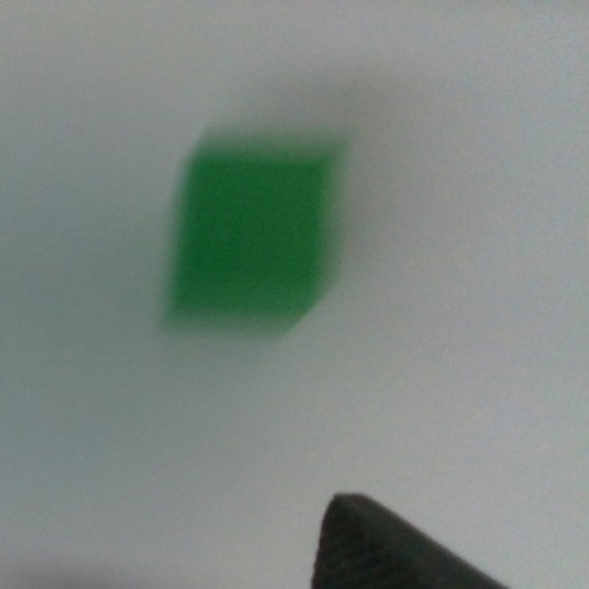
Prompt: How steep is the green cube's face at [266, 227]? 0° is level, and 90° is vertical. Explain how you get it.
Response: Normal (right, down, forward): (0.22, -0.08, -0.97)
Up: (0.23, -0.18, -0.96)
Result: 6 degrees

